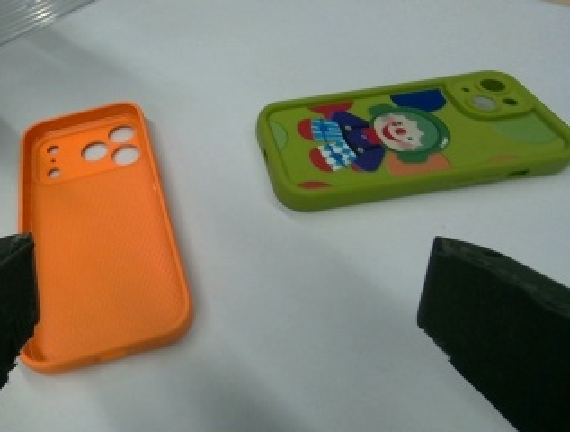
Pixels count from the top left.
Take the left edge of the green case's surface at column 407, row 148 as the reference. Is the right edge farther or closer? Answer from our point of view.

Farther.

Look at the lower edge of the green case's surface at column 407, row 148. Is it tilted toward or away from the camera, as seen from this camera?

Toward the camera.

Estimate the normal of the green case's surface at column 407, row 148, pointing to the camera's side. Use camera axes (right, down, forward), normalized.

(0.08, -0.60, -0.79)

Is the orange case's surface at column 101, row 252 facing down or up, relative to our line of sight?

Up.

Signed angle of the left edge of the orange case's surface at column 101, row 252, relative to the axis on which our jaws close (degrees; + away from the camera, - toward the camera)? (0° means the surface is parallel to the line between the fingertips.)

7

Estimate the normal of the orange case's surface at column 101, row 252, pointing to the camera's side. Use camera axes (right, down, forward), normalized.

(0.07, -0.60, -0.80)

